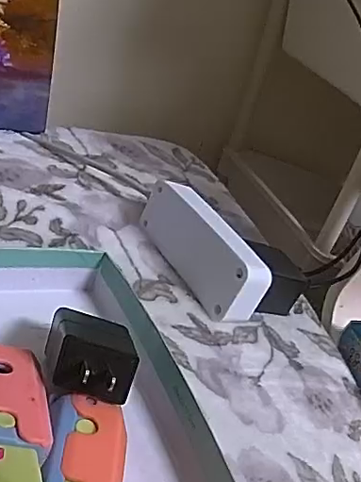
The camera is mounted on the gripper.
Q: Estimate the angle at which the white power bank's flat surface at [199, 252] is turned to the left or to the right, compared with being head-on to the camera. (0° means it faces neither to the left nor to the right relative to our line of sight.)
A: 43 degrees to the left
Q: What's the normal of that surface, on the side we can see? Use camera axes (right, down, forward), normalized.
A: x=-0.70, y=-0.11, z=-0.70
